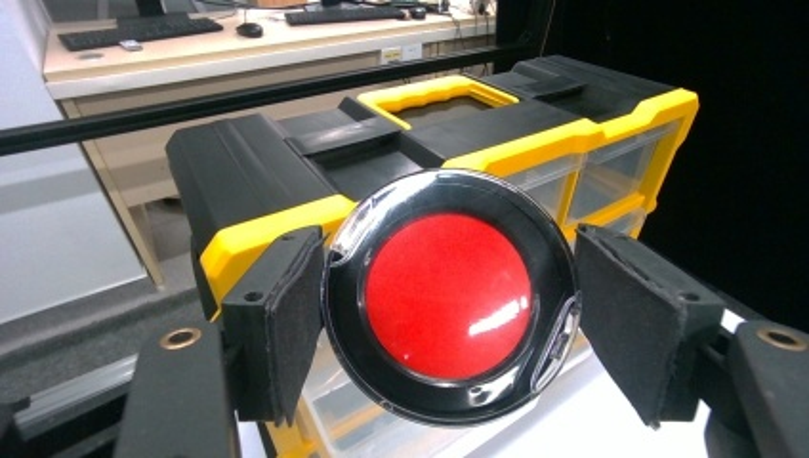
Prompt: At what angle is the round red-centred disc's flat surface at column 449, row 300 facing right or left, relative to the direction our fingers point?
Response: Right by 3°

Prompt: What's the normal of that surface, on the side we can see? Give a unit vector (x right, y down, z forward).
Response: [0.04, -0.28, -0.96]

